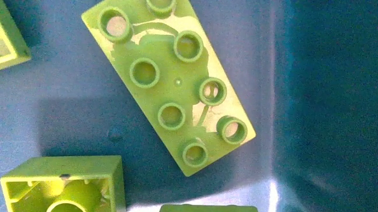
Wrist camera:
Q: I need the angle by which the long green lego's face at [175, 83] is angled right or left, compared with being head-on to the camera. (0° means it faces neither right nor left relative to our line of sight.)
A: 1° right
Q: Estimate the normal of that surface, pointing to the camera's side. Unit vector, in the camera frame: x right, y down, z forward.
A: [0.08, 0.13, -0.99]
